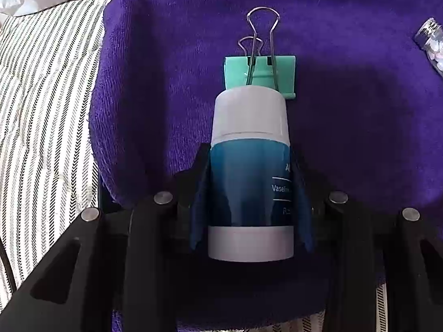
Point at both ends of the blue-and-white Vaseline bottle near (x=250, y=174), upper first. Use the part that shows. (x=247, y=85) and (x=253, y=262)
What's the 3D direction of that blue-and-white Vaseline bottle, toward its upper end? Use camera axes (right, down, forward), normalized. [0.00, -0.99, 0.16]
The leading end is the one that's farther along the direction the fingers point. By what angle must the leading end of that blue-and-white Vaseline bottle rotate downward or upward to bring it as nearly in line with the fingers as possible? turn it 47° downward
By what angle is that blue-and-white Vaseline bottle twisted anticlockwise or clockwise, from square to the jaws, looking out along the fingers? 2° anticlockwise
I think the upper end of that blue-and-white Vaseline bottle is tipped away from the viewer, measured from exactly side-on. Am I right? yes
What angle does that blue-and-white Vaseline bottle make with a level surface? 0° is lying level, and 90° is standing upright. 5°
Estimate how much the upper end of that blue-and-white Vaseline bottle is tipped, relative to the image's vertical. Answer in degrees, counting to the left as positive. 2
